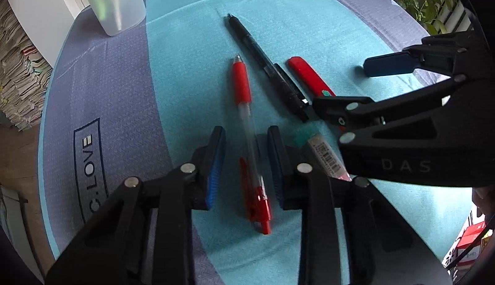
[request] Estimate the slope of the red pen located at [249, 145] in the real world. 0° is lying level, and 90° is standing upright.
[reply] 1 degree.
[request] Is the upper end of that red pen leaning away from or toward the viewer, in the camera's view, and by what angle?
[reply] Away from the viewer by 21 degrees.
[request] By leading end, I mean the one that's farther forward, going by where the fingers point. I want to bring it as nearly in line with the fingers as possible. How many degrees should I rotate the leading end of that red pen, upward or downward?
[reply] Turn it downward by 39 degrees.
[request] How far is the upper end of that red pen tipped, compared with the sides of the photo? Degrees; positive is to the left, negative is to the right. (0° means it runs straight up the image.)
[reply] 7
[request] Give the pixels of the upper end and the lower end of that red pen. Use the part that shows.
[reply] [238, 54] and [261, 235]
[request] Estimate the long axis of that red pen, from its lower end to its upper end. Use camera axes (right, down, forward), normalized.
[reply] [-0.11, -0.95, 0.30]
